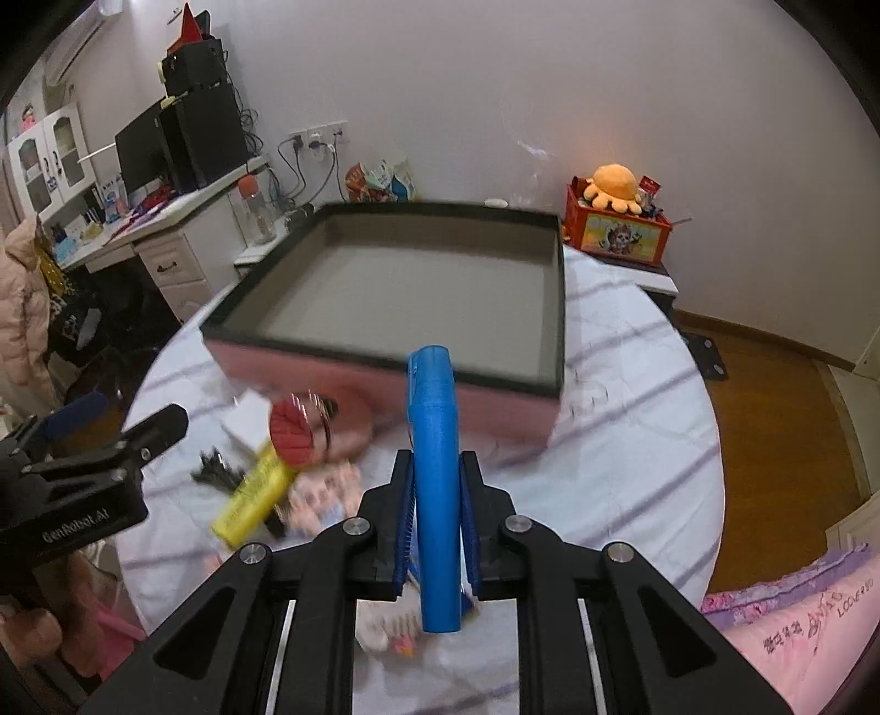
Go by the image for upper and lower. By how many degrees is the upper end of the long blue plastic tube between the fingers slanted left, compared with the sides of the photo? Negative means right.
2

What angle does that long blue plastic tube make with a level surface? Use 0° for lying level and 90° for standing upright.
11°

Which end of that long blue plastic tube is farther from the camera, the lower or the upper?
upper

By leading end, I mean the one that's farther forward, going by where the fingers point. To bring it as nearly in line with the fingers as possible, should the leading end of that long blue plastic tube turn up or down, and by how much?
turn it down by 46°

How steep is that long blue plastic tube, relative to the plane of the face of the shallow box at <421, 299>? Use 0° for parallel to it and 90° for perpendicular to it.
10°

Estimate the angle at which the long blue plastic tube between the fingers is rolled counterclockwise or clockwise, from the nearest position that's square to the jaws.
counterclockwise by 3°

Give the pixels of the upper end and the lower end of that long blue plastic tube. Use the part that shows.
<431, 346> and <442, 632>

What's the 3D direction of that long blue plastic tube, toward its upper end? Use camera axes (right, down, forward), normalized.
(-0.04, -0.85, 0.53)

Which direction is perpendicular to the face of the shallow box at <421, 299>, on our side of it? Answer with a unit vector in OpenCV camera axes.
(-0.05, -0.67, -0.74)

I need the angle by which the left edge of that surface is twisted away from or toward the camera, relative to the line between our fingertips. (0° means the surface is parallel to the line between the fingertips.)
away by 4°

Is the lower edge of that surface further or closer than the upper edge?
closer

